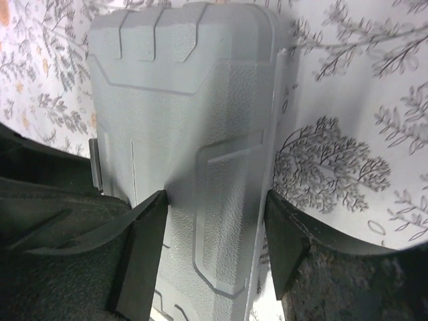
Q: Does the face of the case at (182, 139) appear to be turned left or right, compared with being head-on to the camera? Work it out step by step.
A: Normal (right, down, forward): [-0.56, 0.25, -0.79]
Result: Left.
